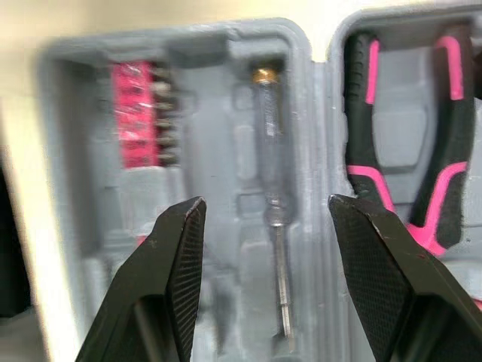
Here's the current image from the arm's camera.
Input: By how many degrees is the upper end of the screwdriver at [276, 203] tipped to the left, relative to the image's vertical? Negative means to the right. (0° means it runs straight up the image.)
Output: 4
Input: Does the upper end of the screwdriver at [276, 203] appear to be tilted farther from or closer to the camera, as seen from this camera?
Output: closer
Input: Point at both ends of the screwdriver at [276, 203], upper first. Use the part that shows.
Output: [265, 67] and [287, 350]
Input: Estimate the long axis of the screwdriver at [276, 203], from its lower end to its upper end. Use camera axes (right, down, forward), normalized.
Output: x=-0.08, y=-0.99, z=-0.07
